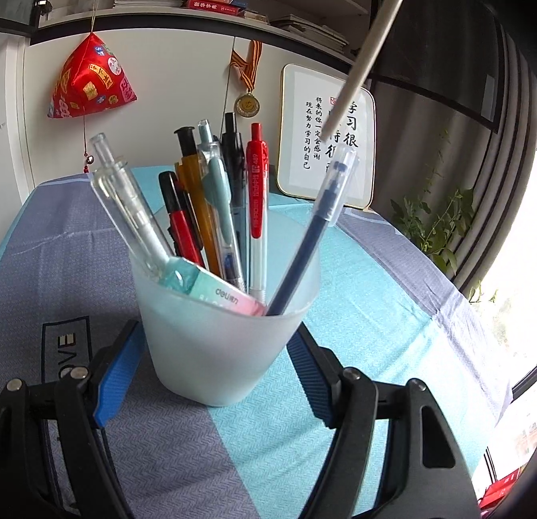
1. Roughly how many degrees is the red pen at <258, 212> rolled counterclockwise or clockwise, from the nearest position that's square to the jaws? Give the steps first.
Ends: upper <255, 123>; lower <257, 302>
Axis, lower to upper (right, down, forward): x=0.02, y=-0.98, z=-0.20
Fingers: x=-0.20, y=-0.26, z=0.94
Result: CCW by 2 degrees
